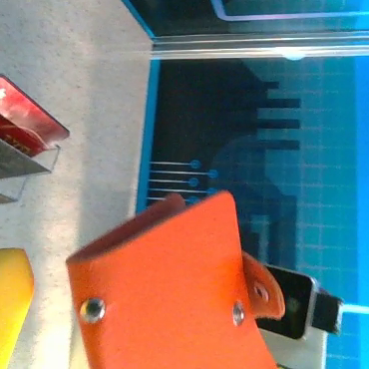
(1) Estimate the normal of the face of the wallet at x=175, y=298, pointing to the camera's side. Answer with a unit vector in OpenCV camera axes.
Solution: (0.74, 0.03, -0.68)
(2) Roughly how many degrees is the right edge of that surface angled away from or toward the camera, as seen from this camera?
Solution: 48° away from the camera
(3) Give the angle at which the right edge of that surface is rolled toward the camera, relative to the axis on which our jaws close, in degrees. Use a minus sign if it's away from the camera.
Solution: -53
